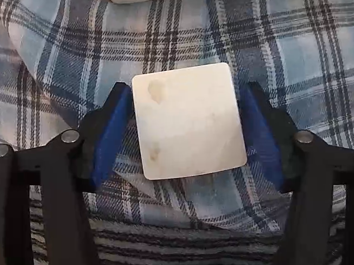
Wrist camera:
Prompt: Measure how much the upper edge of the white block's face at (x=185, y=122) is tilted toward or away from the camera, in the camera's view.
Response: 5 degrees toward the camera.

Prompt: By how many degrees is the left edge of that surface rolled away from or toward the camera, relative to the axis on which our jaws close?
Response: 2 degrees away from the camera.

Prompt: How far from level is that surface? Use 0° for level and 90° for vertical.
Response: 2 degrees.

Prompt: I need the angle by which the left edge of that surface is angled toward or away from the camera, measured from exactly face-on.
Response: 2 degrees away from the camera.

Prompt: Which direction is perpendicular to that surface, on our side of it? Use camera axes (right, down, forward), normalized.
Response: (-0.06, 0.12, -0.99)

